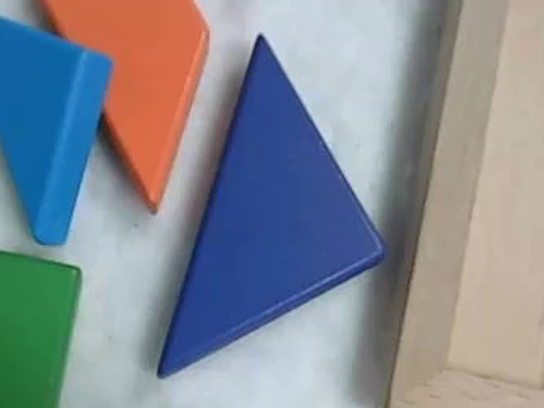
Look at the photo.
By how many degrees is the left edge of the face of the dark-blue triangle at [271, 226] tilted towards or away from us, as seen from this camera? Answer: Towards by 7 degrees
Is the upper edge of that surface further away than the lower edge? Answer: Yes
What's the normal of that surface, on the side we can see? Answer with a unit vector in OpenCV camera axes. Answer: x=0.11, y=-0.32, z=-0.94
